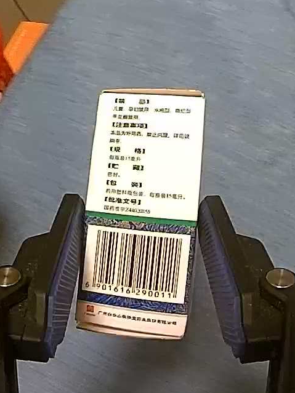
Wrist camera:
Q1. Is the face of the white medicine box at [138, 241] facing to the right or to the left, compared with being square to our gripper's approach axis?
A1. To the left.

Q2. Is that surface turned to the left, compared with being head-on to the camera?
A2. Yes.

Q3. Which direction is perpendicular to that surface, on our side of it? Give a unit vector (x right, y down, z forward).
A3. (-0.13, -0.07, -0.99)

